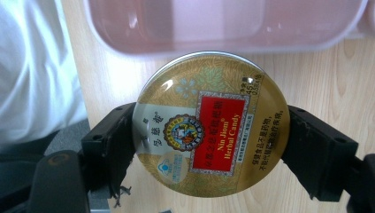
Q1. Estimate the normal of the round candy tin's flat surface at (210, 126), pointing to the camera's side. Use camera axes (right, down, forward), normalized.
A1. (-0.02, 0.32, -0.95)

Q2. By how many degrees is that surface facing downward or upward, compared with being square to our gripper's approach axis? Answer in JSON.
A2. {"direction": "down", "degrees": 1}

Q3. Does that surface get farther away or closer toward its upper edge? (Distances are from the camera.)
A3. Closer.

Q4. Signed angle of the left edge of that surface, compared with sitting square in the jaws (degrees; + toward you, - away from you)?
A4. -1

